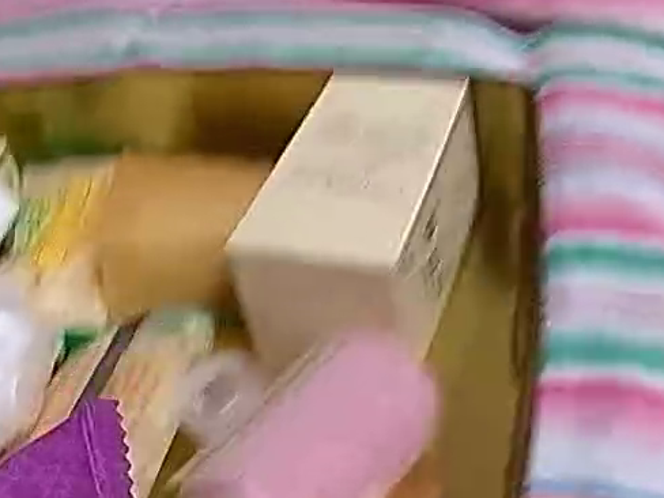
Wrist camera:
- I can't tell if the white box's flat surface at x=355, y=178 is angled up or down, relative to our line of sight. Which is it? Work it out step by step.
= Normal (right, down, forward): x=-0.12, y=-0.75, z=-0.65
Result: up
